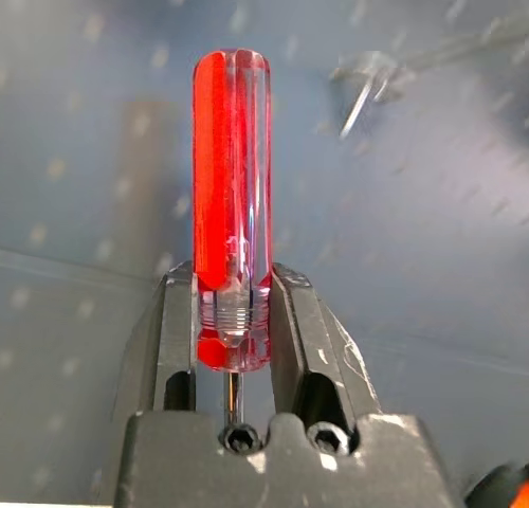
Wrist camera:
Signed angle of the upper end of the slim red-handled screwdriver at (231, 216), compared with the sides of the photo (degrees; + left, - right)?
0
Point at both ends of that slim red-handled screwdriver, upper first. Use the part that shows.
(230, 50) and (232, 373)
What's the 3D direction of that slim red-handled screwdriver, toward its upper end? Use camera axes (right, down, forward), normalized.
(-0.01, -1.00, -0.01)
